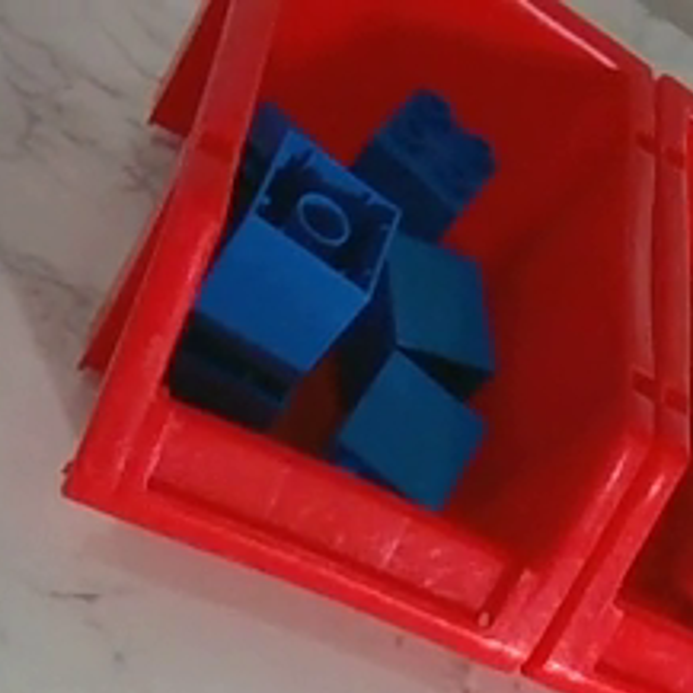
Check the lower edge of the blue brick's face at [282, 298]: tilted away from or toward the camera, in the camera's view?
Away.

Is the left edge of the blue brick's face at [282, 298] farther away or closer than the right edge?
Farther away.

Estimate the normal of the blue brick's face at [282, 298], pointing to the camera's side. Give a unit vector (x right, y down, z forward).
x=-0.16, y=0.68, z=-0.71

